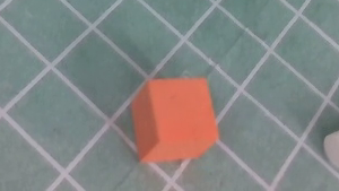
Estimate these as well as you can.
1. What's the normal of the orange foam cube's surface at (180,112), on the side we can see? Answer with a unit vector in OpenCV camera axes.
(0.37, -0.32, -0.87)
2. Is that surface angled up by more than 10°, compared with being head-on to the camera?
yes
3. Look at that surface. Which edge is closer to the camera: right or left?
left
